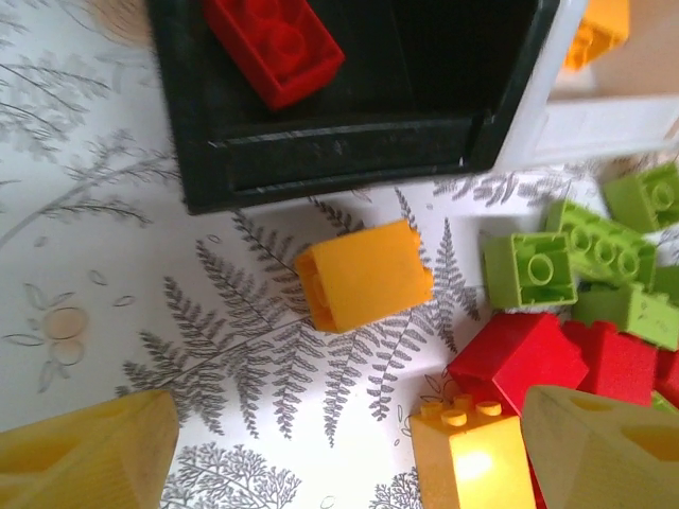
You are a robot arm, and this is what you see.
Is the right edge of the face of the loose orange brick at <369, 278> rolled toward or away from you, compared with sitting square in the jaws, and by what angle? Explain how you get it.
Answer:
Normal (right, down, forward): x=0.28, y=-0.16, z=-0.95
Line between the fingertips: x=1.00, y=-0.02, z=-0.02
Result: away from me by 18 degrees
